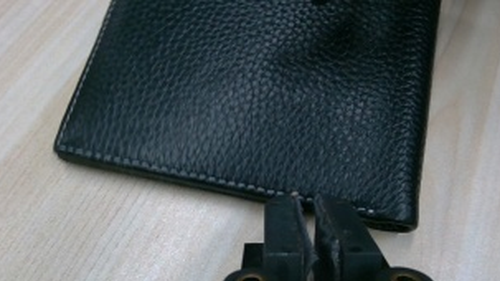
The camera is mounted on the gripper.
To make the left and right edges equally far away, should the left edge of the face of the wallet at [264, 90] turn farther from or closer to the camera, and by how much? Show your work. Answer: Normal (right, down, forward): (-0.06, -0.46, -0.89)
Result: Turn it 1 deg closer to the camera
